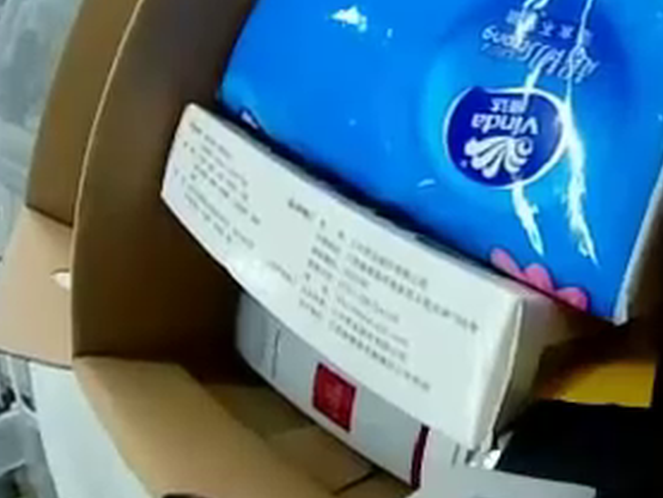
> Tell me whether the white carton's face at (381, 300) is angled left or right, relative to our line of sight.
left
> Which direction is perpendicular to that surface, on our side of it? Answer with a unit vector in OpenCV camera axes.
[-0.68, -0.09, -0.72]
